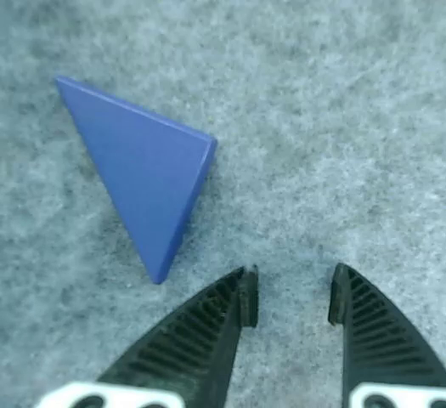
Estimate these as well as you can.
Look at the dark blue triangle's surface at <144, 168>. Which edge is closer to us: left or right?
right
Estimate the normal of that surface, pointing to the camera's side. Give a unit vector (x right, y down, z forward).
x=-0.11, y=0.10, z=-0.99
